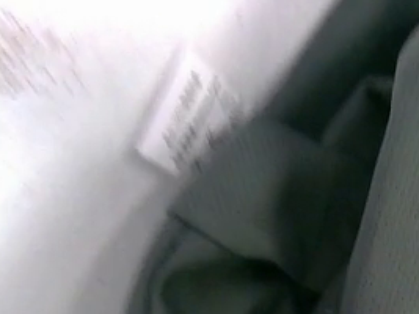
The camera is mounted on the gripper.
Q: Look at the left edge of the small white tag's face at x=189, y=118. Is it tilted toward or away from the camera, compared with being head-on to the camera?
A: toward the camera
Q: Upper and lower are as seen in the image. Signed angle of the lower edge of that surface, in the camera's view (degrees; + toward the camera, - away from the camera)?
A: -2
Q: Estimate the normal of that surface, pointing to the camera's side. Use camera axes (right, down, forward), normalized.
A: [0.26, 0.08, -0.96]
